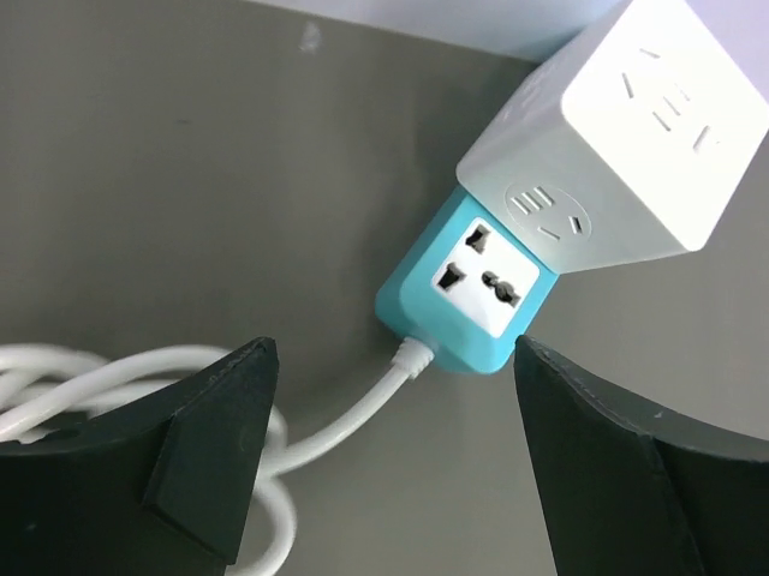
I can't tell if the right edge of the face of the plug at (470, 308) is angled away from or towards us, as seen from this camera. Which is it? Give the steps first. Normal (right, down, forward): x=0.23, y=-0.12, z=-0.97
Result: away from us
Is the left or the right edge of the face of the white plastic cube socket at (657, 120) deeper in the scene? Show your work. Normal (right, down, forward): x=0.27, y=-0.08, z=-0.96
Result: the right edge
